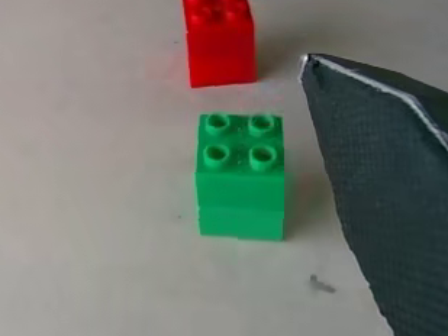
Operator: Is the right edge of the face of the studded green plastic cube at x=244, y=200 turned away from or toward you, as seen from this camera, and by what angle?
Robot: 4° toward
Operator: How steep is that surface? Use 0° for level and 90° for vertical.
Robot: 80°
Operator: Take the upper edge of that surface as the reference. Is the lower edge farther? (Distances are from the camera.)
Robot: yes
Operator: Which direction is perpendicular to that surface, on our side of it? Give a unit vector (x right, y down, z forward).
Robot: x=-0.06, y=0.66, z=-0.75
